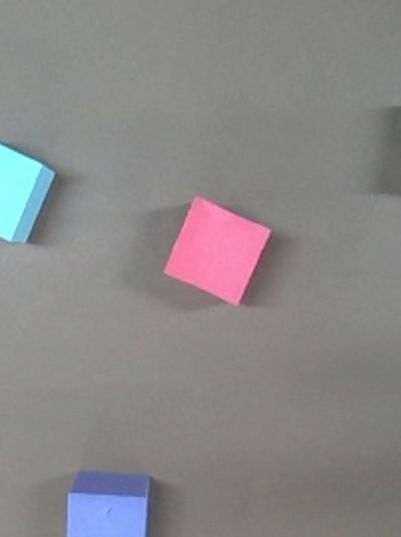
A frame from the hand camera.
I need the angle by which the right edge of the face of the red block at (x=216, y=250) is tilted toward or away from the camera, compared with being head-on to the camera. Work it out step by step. Normal (right, down, forward): (0.03, -0.01, -1.00)
Result: Away from the camera by 3°.
